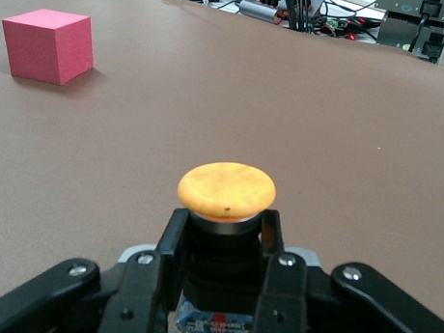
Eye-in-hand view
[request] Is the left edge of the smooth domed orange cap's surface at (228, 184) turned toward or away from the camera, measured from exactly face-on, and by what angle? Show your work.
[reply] Normal (right, down, forward): [0.05, -0.87, -0.49]
Result: Toward by 6 degrees.
